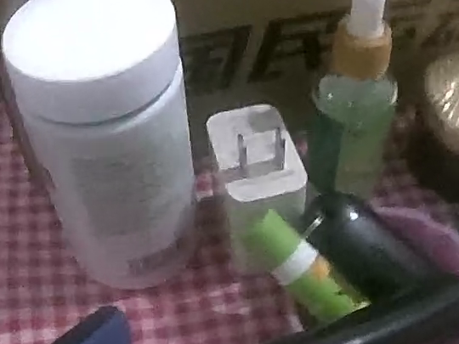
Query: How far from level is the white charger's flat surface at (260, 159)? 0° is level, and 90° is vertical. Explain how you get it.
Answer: Normal (right, down, forward): [-0.04, -0.63, -0.77]
Up: [-0.03, -0.65, -0.76]
Result: 1°
